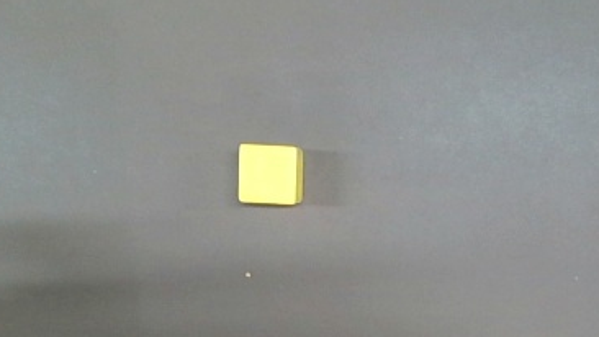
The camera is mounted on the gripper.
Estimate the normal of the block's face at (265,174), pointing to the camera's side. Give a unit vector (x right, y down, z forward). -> (-0.16, 0.01, -0.99)
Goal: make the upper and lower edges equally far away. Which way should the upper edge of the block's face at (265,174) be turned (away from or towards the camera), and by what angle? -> Turn it away from the camera by 1 degree
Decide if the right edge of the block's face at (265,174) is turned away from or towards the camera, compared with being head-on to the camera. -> Towards
